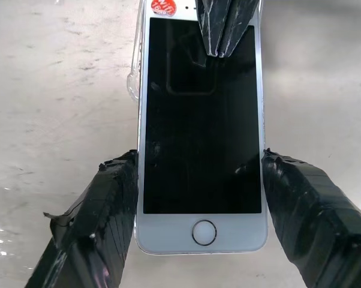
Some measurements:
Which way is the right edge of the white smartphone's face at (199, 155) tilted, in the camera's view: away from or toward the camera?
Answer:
away from the camera
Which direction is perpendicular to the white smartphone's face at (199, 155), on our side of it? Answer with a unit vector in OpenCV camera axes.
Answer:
x=0.08, y=-0.16, z=-0.98
